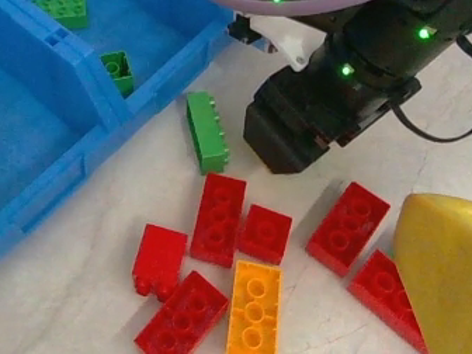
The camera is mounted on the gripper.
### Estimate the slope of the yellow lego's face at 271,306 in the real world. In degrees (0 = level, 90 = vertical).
3°.

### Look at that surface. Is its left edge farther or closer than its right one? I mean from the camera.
Closer.

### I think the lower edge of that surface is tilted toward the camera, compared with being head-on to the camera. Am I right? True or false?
True.

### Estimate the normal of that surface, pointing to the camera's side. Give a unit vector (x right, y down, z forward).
[0.11, -0.41, -0.90]

